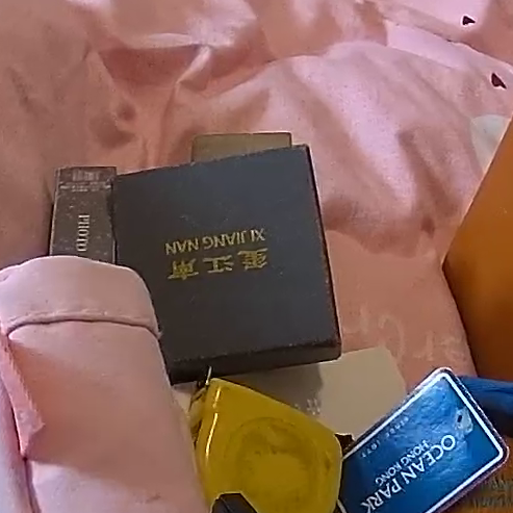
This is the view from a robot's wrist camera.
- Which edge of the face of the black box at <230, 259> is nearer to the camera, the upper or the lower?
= Lower
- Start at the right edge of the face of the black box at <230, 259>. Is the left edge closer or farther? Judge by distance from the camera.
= Farther
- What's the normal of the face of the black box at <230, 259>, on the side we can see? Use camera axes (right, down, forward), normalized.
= [-0.10, -0.34, -0.94]
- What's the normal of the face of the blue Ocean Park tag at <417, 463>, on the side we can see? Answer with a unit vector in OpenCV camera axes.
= [-0.50, -0.44, -0.75]
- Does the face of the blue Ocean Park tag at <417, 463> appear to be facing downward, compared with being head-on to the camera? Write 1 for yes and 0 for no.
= 0
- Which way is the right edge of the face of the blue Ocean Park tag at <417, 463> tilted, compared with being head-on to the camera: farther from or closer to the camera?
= Closer
